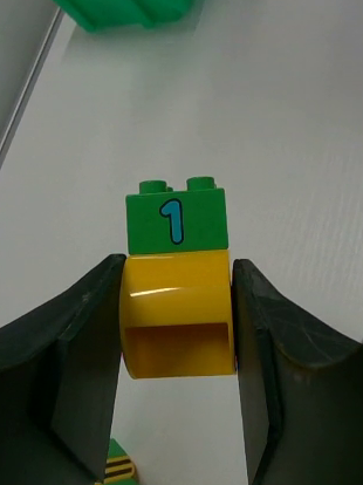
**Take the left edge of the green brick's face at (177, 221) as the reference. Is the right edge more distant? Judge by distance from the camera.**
No.

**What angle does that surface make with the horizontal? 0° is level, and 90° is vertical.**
25°.

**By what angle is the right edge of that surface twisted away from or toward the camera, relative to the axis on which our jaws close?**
7° toward.

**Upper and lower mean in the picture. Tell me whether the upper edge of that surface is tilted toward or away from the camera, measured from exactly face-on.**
Away.

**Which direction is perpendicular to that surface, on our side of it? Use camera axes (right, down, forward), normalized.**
x=-0.16, y=-0.10, z=-0.98

